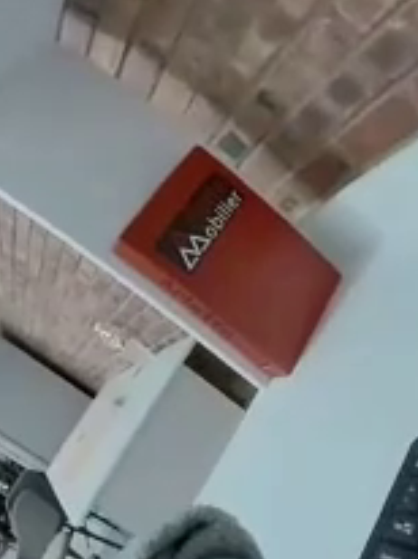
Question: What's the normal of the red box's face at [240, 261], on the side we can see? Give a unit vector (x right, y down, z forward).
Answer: x=0.42, y=-0.30, z=-0.86

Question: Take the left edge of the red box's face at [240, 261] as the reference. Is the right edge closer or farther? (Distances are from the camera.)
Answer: farther

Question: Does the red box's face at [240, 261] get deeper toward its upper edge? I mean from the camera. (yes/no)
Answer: yes

